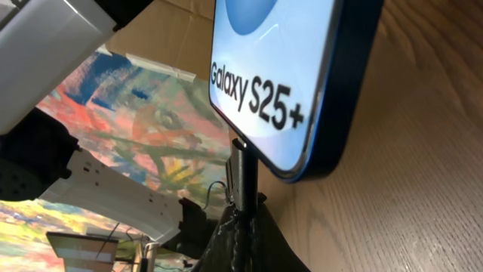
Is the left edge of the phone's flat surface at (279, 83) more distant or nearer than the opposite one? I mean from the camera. More distant.
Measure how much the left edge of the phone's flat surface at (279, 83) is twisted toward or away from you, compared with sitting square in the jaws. Away by 66°.
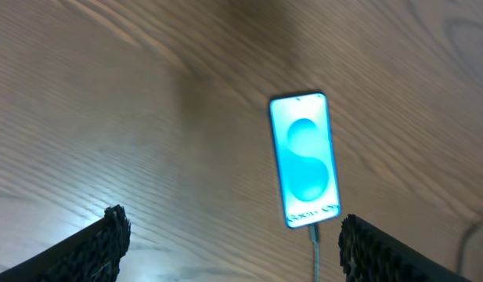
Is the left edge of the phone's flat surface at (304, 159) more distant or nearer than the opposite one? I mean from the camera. Nearer.
